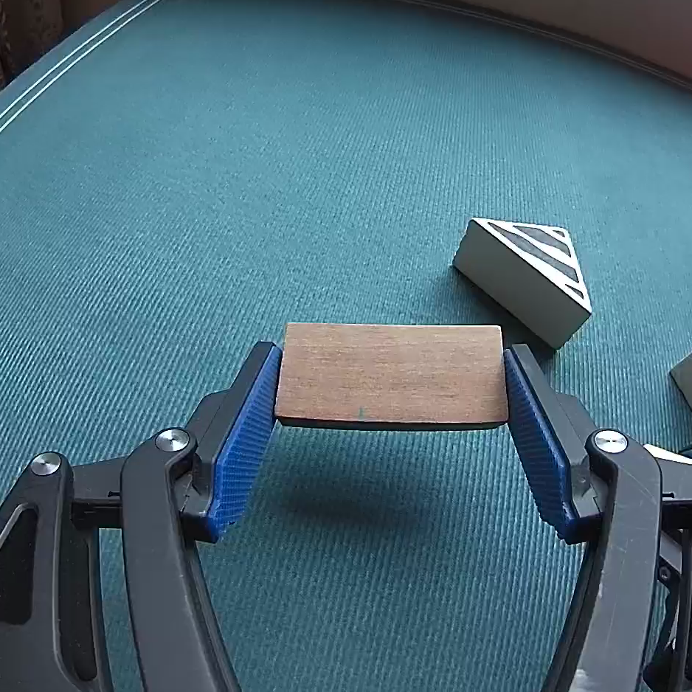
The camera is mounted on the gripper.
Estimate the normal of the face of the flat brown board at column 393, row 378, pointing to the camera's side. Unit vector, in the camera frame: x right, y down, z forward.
x=-0.08, y=-0.32, z=-0.94
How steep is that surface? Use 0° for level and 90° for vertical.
12 degrees
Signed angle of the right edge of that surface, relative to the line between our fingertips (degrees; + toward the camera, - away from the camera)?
0
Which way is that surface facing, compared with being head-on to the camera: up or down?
Up
